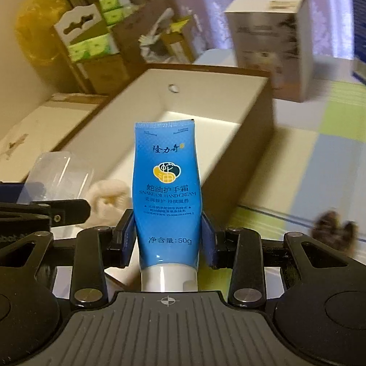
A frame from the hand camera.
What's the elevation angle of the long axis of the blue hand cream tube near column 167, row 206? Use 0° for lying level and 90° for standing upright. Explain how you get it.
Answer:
Ends: upper column 163, row 119; lower column 172, row 292
Axis, lower to upper (right, down, forward): (-0.08, -0.84, 0.53)
Up: (-0.25, -0.62, -0.74)
Result: 9 deg.
